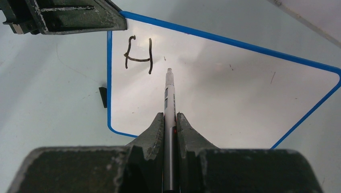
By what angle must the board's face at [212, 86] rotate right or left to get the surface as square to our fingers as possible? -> Turn it right by 4 deg
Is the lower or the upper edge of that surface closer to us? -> The upper edge
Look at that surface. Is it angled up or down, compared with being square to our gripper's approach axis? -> Up
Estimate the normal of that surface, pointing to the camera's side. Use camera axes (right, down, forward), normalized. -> (-0.08, 0.63, -0.77)
